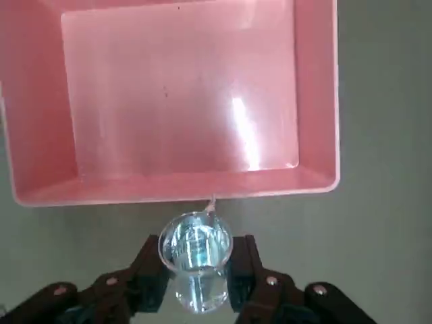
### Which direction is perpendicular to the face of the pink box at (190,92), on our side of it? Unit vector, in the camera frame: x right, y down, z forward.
[-0.03, 0.10, -0.99]

